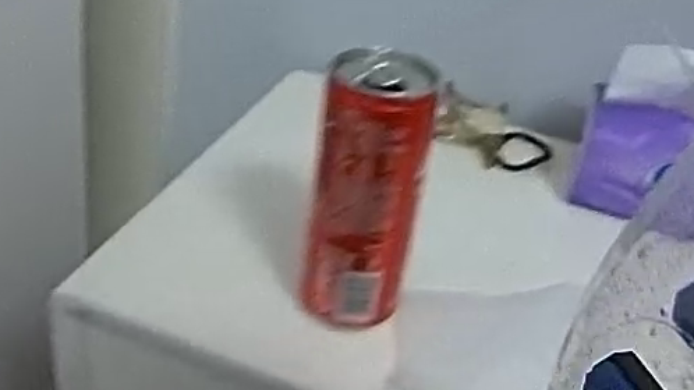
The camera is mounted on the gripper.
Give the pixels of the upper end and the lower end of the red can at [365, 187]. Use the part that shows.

[393, 50] and [335, 324]

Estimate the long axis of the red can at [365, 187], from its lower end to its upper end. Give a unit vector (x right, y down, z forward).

x=0.17, y=-0.84, z=-0.51

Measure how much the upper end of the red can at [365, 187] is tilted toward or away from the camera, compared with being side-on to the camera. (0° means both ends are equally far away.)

toward by 31°

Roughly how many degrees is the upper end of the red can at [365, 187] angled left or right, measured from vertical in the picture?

right by 12°

